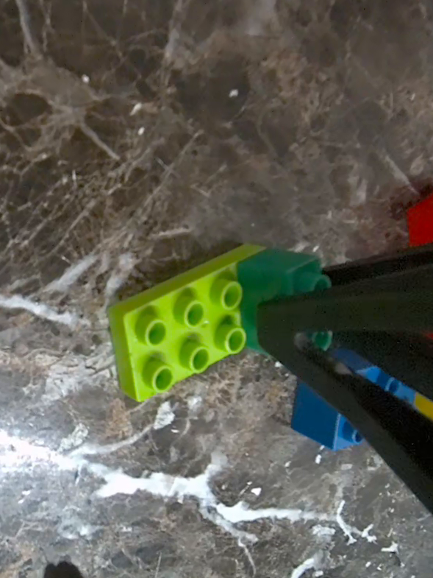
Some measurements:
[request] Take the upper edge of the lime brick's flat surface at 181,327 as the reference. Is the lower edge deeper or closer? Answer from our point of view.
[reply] deeper
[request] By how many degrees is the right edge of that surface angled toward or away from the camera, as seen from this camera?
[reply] away by 39 deg
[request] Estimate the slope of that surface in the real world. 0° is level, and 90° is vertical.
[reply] 5 deg
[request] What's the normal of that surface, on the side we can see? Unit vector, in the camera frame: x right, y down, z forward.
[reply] [0.66, 0.19, -0.73]
